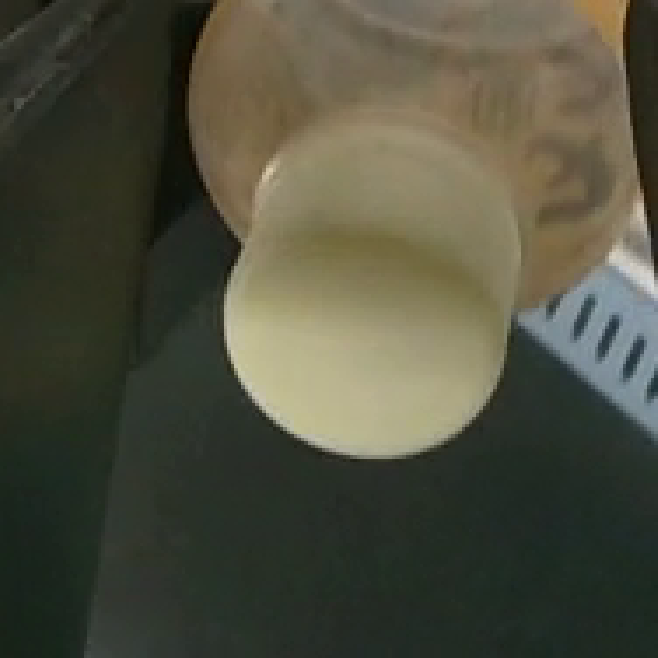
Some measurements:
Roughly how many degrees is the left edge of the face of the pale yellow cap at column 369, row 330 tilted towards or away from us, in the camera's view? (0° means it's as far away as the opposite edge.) 7 degrees away
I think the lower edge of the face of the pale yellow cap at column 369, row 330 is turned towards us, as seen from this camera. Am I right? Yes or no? No
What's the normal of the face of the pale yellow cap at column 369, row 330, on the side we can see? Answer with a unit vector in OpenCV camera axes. x=-0.13, y=0.49, z=-0.86
